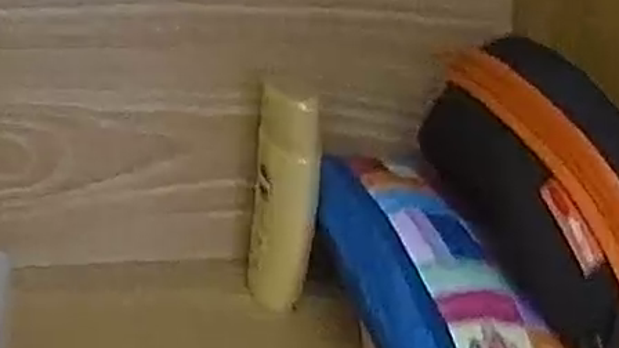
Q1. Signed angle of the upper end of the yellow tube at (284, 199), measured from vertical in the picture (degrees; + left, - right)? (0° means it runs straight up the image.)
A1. -5

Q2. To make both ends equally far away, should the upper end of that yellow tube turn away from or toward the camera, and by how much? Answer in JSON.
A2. {"turn": "away", "degrees": 25}

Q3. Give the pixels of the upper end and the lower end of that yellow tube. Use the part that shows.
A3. (292, 86) and (270, 312)

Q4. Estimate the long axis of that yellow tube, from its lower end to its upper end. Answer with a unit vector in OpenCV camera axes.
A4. [0.12, -0.91, -0.39]

